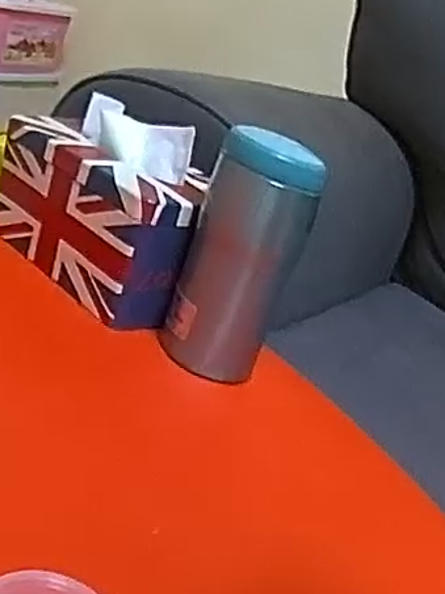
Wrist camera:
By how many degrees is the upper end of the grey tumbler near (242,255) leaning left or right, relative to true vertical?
2° left

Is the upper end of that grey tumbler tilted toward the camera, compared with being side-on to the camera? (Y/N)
Y

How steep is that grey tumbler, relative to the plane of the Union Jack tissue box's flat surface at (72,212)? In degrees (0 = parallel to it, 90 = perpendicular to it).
0°

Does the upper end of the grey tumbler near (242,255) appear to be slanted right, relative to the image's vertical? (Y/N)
Y

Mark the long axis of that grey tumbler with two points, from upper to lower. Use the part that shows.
(279,134) and (201,375)

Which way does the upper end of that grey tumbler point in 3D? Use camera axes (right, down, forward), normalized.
[0.33, -0.88, -0.35]

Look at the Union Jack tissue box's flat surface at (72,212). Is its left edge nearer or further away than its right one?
further away

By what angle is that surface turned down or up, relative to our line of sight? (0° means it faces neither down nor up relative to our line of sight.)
2° down

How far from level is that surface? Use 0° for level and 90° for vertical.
89°

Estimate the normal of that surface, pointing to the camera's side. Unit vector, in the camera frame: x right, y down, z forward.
[-0.67, 0.05, -0.74]

